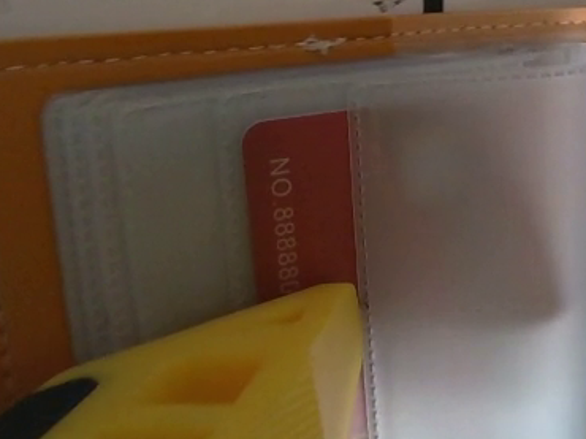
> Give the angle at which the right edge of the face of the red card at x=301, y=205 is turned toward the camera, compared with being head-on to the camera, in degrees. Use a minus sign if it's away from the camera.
-11
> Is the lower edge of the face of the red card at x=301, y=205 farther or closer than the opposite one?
farther
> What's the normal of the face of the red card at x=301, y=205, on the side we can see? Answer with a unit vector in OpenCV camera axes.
[0.18, 0.35, -0.92]
